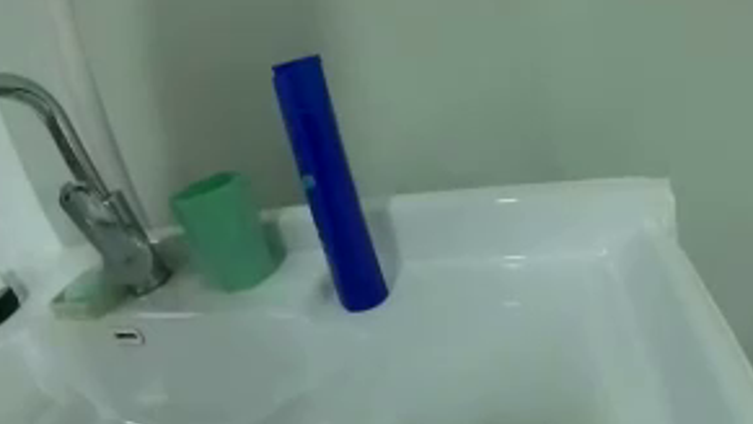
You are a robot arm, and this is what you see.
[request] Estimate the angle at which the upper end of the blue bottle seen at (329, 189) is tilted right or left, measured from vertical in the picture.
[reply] Left by 17°.
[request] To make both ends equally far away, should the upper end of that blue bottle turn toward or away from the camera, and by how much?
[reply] Turn it away from the camera by 18°.
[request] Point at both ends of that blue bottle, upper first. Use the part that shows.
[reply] (290, 60) and (368, 309)
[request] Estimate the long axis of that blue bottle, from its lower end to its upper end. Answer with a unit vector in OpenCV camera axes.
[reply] (-0.24, -0.90, -0.36)
